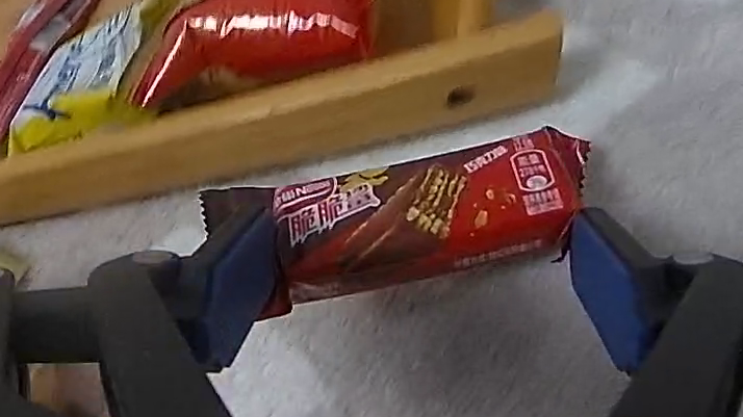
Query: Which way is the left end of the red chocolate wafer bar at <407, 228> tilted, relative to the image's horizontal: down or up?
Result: down
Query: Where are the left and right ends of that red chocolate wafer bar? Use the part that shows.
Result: <215, 267> and <598, 180>
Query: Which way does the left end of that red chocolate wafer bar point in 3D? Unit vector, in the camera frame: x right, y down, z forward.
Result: [-0.97, 0.22, 0.02]
